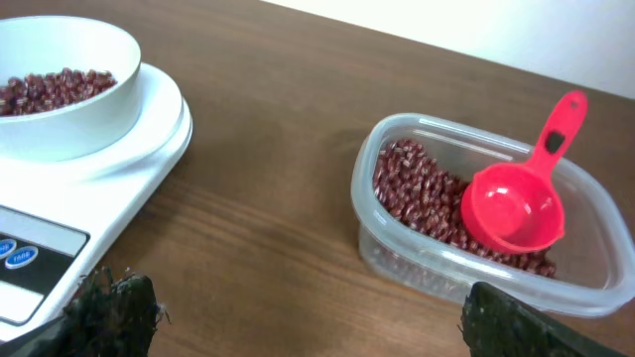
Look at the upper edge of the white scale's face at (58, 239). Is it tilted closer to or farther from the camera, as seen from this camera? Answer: farther
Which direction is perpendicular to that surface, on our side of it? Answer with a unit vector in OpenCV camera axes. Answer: (0.16, -0.58, -0.80)
